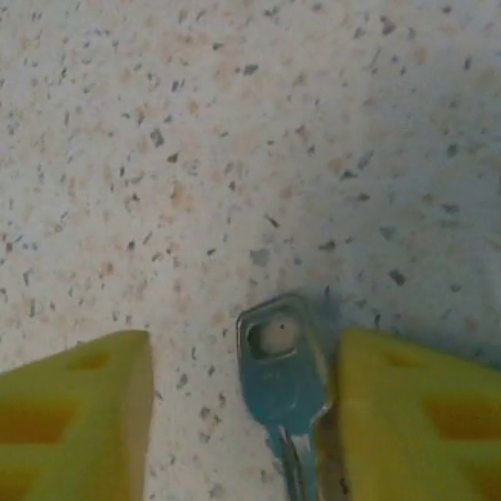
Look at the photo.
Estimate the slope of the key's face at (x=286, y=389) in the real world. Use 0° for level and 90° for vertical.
1°.
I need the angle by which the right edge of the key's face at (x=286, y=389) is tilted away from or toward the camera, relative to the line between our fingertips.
36° toward.
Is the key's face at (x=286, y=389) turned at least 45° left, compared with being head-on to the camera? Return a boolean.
False
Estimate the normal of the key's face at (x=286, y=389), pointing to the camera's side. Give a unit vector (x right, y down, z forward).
[-0.58, -0.08, -0.81]
